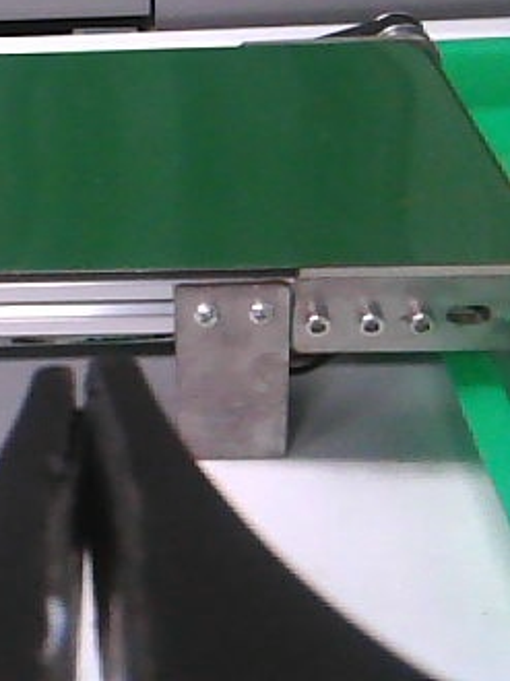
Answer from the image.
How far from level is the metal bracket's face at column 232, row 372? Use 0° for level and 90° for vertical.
89°.
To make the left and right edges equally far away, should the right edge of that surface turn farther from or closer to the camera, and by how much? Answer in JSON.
{"turn": "closer", "degrees": 5}
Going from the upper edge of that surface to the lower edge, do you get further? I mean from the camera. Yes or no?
Yes.
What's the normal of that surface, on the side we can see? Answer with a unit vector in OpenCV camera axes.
[0.08, 0.65, -0.75]
